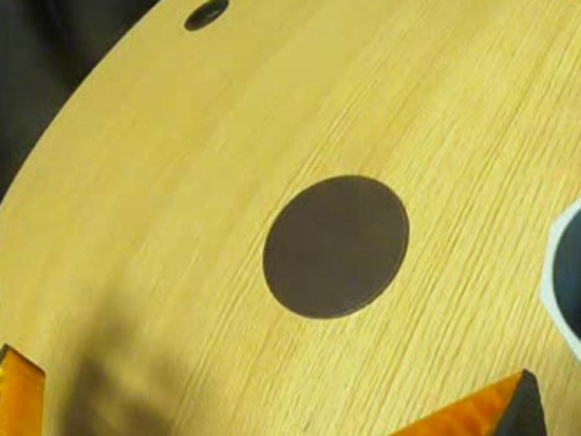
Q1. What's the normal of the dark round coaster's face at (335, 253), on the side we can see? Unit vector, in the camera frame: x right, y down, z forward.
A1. (-0.51, -0.48, -0.71)

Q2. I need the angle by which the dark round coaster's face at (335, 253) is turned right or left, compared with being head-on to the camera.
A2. 31° left

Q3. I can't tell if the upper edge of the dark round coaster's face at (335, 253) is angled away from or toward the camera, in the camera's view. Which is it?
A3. Away

